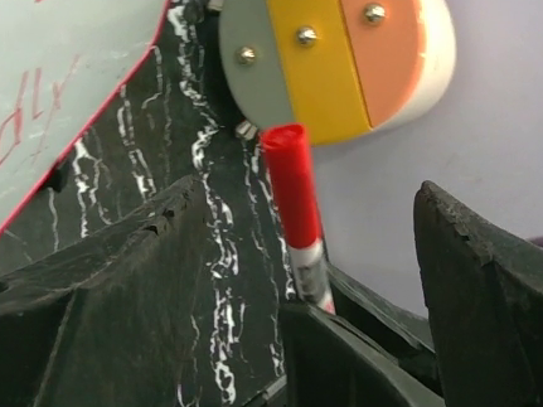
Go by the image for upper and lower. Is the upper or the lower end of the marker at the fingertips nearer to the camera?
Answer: The upper end.
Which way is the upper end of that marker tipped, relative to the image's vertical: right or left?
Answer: Left.
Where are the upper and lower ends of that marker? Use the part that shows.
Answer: (282,126) and (318,316)
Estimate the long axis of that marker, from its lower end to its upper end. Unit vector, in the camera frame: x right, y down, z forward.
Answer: [-0.16, -0.66, -0.74]
